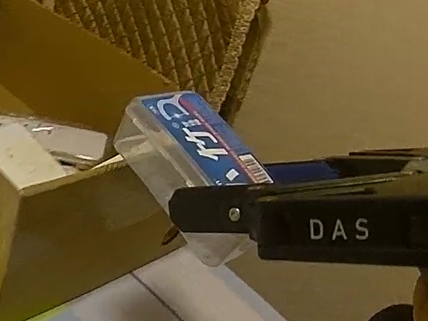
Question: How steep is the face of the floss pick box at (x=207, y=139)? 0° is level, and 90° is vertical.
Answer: 9°

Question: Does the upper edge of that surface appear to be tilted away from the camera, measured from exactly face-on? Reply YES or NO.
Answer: YES

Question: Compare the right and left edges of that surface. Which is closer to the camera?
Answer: left

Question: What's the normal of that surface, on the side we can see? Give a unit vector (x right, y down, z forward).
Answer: [0.50, -0.70, -0.51]

